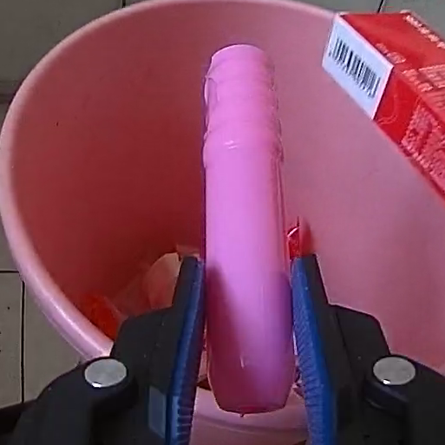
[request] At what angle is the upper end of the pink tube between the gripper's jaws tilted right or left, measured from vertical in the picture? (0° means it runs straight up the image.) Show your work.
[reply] Ends: upper (241, 44); lower (250, 413)
Result: Left by 1°.
